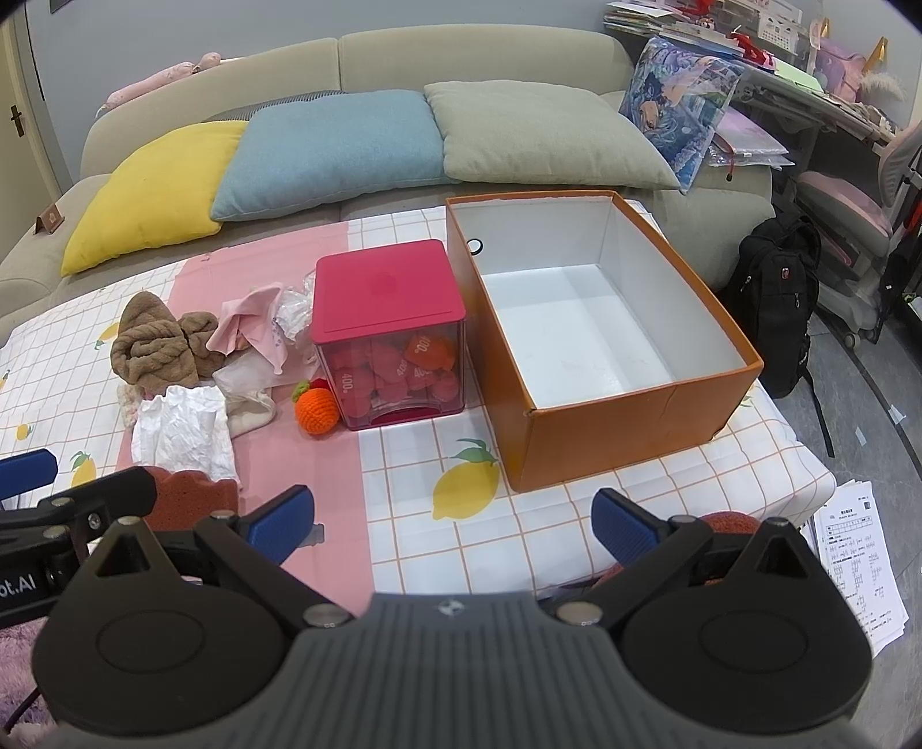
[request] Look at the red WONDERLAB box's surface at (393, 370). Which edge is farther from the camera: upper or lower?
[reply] Lower.
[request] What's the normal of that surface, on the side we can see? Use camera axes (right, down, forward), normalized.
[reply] [0.20, 0.69, -0.70]
